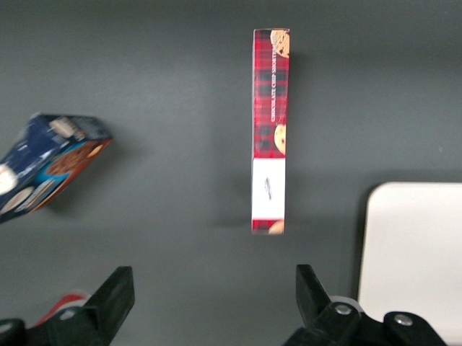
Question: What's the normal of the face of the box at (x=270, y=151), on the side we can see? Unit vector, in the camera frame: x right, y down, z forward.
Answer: (-0.07, 0.12, -0.99)

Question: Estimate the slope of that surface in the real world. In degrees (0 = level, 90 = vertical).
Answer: 5°.

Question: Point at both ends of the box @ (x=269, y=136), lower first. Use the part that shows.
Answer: (x=267, y=234) and (x=271, y=29)

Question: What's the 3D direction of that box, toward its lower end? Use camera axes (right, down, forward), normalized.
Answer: (0.00, 0.99, 0.13)

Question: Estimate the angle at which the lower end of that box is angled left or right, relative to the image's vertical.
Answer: Left by 1°.

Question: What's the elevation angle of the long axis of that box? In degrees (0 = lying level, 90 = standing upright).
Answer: 2°.

